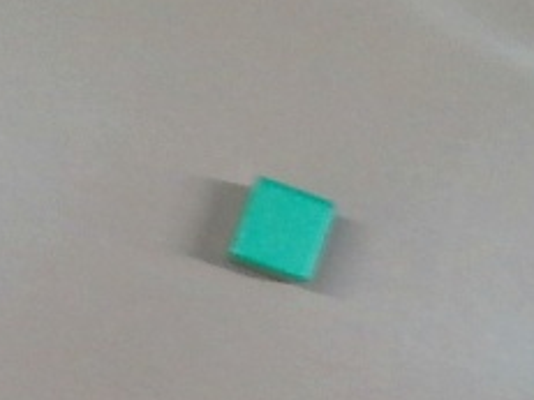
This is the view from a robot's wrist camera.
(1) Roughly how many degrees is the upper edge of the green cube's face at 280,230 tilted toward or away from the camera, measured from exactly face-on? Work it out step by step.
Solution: Normal (right, down, forward): x=0.12, y=-0.08, z=-0.99
Result: away from the camera by 3 degrees
